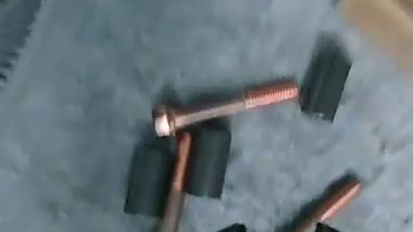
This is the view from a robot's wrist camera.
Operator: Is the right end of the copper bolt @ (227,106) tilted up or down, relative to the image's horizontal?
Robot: Up
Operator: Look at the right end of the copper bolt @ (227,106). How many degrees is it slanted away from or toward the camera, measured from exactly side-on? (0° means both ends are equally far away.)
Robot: 6° away from the camera
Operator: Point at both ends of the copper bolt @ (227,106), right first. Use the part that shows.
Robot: (298,87) and (153,126)
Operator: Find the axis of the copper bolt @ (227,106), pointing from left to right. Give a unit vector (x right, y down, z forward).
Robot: (0.96, -0.26, 0.07)
